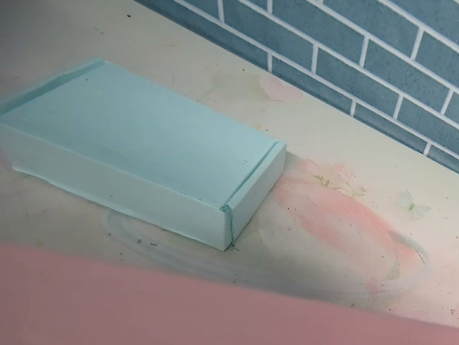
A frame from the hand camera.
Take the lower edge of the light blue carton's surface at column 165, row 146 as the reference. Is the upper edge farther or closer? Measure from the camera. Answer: farther
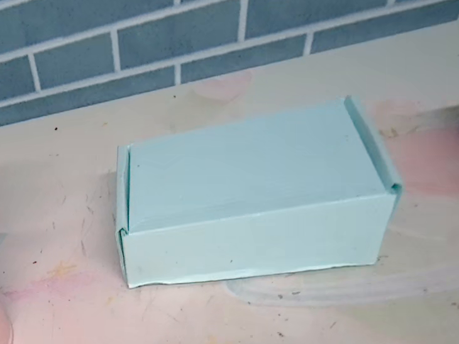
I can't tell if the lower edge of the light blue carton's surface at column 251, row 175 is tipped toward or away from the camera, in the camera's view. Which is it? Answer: toward
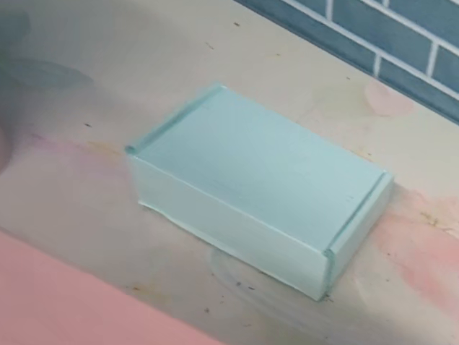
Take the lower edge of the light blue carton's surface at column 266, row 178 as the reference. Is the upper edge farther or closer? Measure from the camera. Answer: farther
